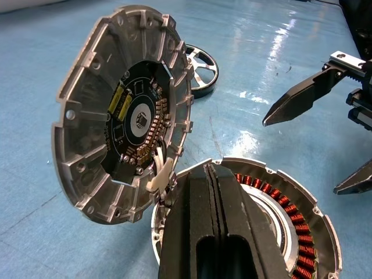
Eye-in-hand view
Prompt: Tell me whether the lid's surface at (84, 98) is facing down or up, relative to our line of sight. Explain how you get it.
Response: Normal (right, down, forward): (0.92, 0.24, -0.30)
Result: Down.

